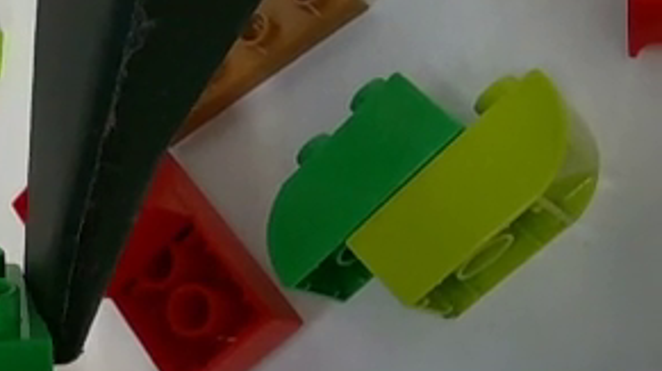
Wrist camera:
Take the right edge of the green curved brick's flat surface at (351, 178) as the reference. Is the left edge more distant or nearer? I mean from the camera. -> more distant
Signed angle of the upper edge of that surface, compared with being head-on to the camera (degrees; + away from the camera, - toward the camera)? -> 12
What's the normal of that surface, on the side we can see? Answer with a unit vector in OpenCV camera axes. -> x=-0.40, y=-0.19, z=-0.89
